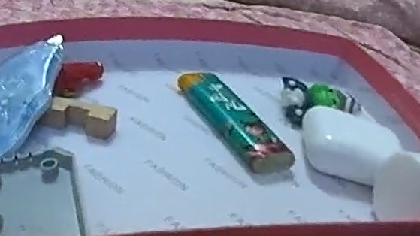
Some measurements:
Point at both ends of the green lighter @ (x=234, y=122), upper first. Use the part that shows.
(x=185, y=70) and (x=280, y=175)
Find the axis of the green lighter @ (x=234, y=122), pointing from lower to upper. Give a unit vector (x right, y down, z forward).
x=-0.46, y=-0.55, z=0.70
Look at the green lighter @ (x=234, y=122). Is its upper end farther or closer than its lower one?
farther
